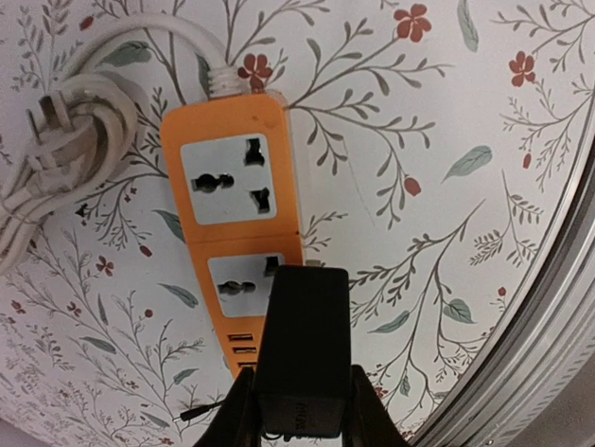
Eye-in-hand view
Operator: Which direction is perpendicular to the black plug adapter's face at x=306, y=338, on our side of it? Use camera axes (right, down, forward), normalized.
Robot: [0.00, -0.80, -0.61]
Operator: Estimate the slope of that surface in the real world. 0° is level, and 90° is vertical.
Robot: 78°
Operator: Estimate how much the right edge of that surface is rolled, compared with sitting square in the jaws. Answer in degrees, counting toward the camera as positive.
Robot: 0
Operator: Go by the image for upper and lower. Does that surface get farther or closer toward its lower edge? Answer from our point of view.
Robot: closer
